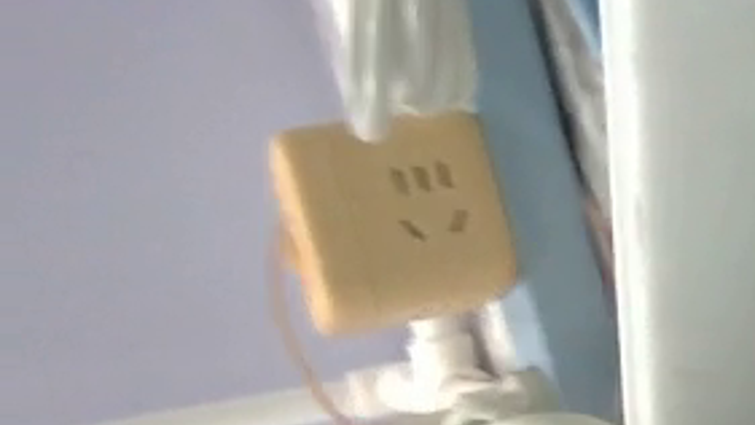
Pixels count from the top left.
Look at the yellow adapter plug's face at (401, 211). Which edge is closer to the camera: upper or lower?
The lower edge.

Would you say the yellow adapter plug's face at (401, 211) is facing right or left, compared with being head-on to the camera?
Right.

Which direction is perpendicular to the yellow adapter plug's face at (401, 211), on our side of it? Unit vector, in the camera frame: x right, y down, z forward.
x=0.19, y=-0.14, z=-0.97

